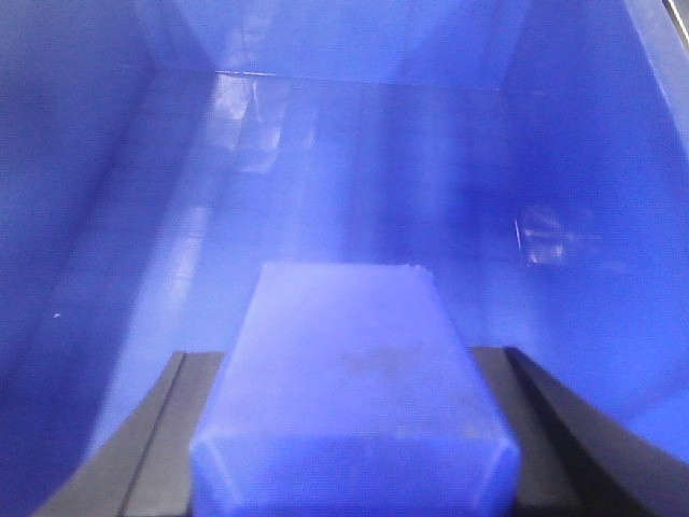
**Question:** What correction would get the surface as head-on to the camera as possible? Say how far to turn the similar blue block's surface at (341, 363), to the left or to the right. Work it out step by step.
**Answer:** Normal (right, down, forward): [0.00, -0.90, -0.43]
Result: 0 deg

